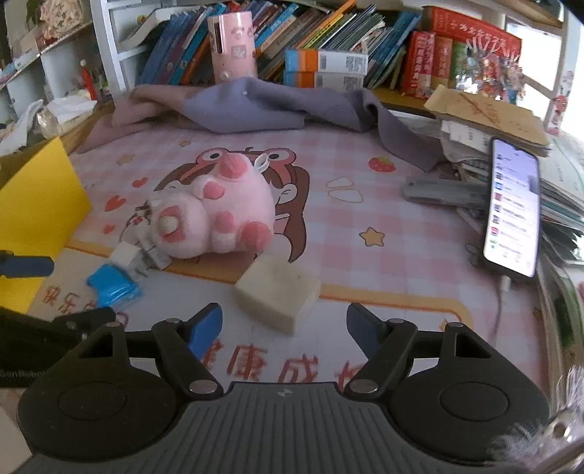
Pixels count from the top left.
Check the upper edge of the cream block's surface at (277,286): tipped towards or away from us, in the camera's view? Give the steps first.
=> Normal (right, down, forward): x=-0.02, y=-0.66, z=-0.75
Result: Away from us.
